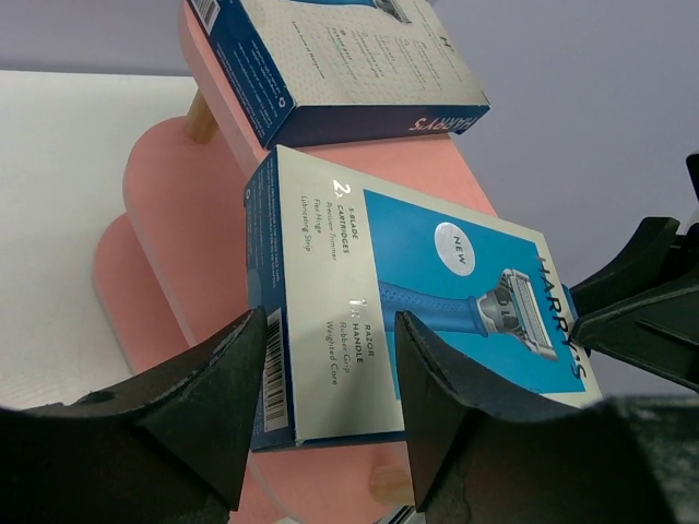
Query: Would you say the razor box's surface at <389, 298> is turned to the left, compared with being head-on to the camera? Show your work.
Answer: Normal (right, down, forward): (0.57, -0.41, -0.71)
Result: no
